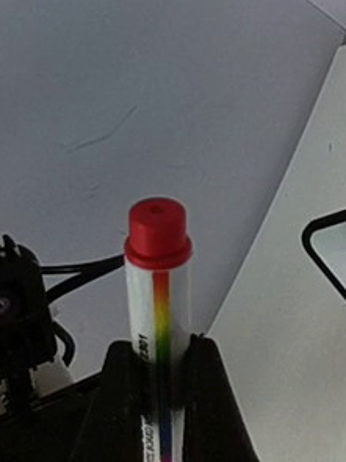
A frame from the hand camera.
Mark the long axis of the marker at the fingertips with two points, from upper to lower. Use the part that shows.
157,199 and 162,461
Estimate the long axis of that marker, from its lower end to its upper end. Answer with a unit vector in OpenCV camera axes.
(-0.01, -0.90, -0.44)
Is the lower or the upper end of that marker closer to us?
the upper end
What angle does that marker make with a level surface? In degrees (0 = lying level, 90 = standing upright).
34°
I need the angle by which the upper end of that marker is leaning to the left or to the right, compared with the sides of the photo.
1° to the left
